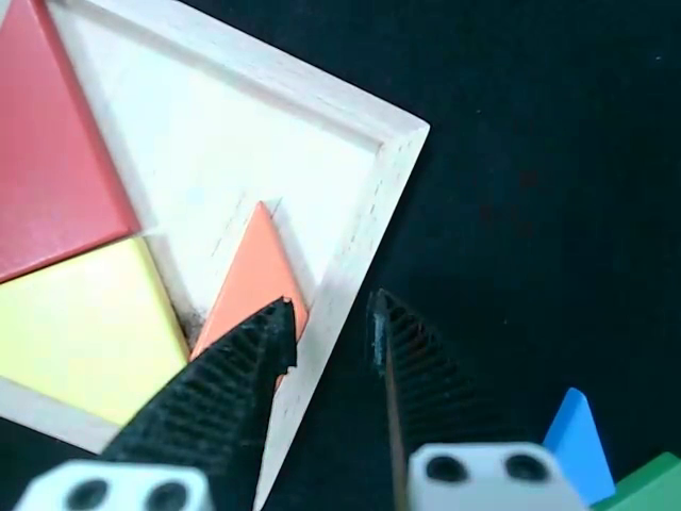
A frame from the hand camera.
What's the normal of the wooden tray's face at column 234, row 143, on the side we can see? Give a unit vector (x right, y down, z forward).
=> x=0.06, y=0.11, z=-0.99
